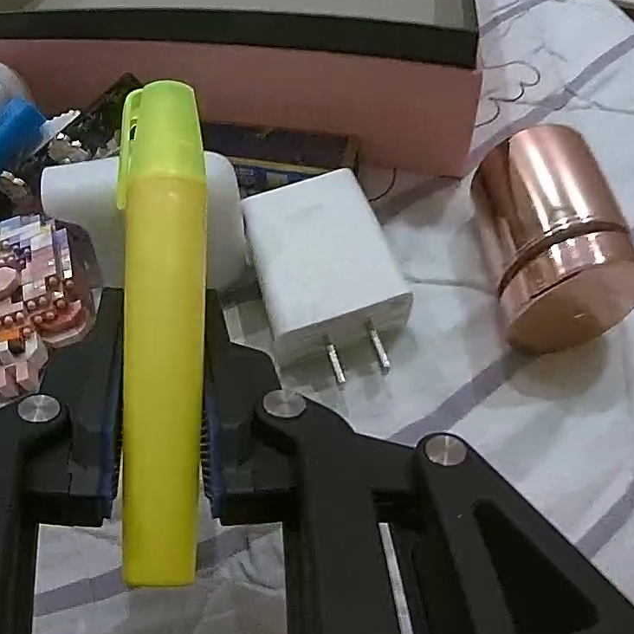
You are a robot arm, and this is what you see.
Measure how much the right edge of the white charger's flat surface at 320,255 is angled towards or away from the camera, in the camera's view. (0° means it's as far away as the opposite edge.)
2 degrees towards
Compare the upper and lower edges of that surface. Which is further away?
Upper
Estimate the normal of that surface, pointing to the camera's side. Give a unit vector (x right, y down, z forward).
(-0.02, -0.46, -0.89)
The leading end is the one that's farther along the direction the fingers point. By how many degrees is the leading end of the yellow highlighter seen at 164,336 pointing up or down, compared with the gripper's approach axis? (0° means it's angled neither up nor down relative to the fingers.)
53 degrees up
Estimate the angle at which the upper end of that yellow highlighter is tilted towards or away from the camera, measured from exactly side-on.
6 degrees away
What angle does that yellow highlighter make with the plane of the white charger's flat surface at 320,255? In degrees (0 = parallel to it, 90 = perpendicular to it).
21 degrees
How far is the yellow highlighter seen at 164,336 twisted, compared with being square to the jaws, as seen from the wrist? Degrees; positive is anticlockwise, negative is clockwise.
-3
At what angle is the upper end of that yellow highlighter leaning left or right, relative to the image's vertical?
2 degrees right
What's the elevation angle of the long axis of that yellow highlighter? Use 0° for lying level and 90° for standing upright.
22 degrees
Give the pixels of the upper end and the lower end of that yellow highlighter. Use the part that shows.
172,80 and 155,587
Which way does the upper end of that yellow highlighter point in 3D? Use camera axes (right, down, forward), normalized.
(-0.04, -0.99, 0.12)
